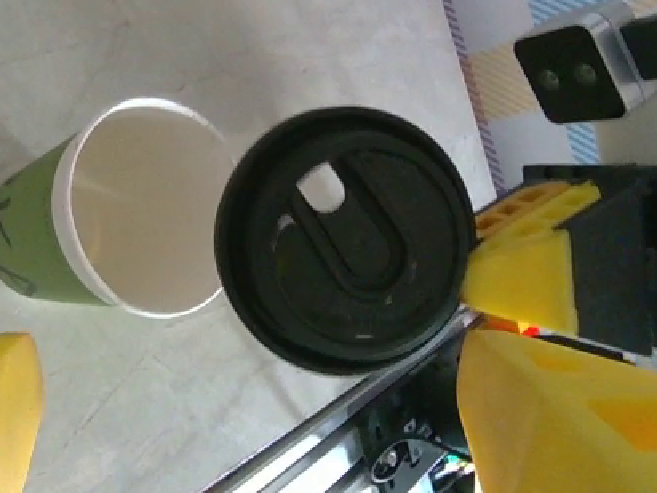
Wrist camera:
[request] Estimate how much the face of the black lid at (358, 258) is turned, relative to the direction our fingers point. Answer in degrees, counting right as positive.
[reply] 11
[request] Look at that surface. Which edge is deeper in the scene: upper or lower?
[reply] The lower edge.
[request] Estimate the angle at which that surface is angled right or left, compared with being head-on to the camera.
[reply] Right by 20 degrees.
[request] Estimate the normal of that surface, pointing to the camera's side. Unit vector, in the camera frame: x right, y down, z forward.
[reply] (0.29, 0.14, -0.95)
